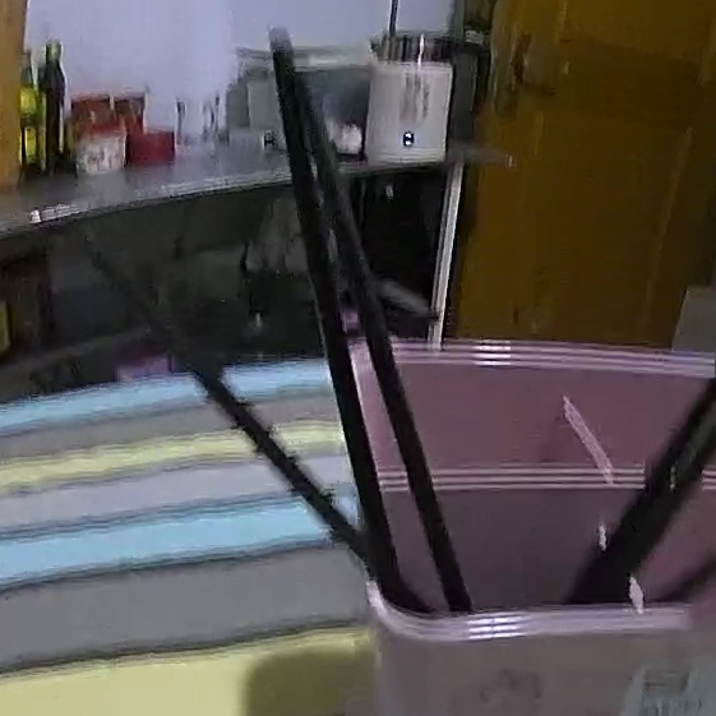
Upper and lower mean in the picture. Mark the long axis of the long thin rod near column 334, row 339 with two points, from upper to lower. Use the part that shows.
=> column 288, row 91 and column 392, row 590
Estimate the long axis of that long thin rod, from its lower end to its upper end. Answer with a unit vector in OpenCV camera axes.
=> [-0.20, -0.91, -0.36]
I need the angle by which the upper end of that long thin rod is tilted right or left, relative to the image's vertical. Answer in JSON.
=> {"direction": "left", "degrees": 12}
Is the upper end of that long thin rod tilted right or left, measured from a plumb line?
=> Left
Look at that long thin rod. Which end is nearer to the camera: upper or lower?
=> The upper end
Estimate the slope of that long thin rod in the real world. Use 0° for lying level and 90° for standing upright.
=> 77°
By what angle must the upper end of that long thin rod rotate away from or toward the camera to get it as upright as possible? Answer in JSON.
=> {"turn": "toward", "degrees": 3}
